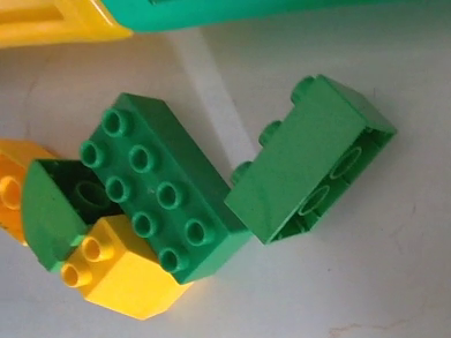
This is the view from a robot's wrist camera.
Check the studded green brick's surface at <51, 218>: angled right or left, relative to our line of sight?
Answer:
Left
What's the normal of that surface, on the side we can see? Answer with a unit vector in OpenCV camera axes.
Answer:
[-0.57, 0.01, -0.82]
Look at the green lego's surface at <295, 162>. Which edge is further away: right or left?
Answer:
The left edge
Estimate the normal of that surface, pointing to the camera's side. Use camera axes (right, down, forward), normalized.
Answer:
[-0.56, 0.02, -0.83]
